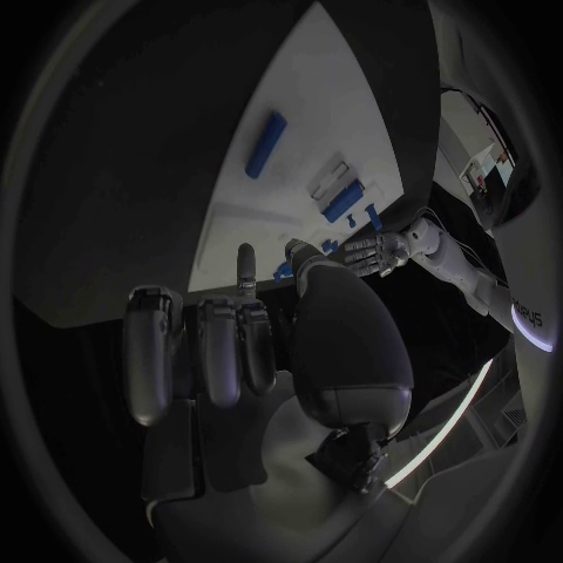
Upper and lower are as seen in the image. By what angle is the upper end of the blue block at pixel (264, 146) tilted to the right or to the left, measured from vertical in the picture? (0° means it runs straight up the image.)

to the right by 28 degrees

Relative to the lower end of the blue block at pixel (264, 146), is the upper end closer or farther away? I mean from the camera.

closer

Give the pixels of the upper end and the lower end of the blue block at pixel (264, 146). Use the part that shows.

(281, 116) and (249, 176)

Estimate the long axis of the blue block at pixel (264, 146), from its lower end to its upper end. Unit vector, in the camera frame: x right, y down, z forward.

[0.56, -0.40, -0.73]

